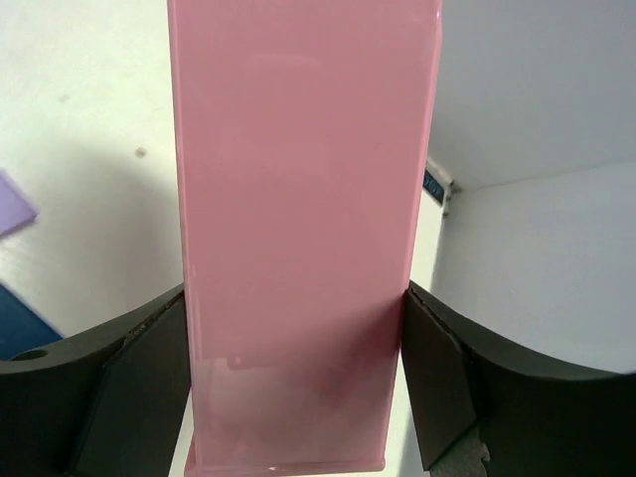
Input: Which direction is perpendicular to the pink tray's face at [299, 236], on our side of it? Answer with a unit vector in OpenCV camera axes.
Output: [0.12, 0.29, -0.95]
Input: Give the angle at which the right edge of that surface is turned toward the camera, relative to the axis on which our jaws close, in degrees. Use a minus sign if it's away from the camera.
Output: -7
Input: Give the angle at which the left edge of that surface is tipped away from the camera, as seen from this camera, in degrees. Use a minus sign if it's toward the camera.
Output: -5
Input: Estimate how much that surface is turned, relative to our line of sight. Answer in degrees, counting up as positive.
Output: -16
